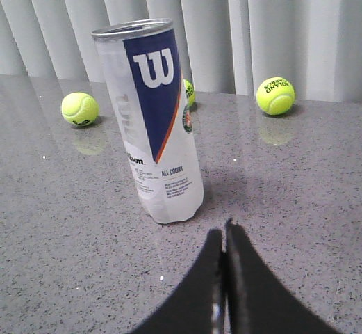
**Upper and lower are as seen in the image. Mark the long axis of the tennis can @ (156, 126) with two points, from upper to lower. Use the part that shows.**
(132, 21) and (177, 222)

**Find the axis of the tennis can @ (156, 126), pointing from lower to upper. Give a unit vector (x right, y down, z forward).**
x=-0.16, y=-0.83, z=-0.54

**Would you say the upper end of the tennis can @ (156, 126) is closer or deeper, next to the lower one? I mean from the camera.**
closer

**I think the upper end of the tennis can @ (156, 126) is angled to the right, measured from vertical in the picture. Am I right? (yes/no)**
no

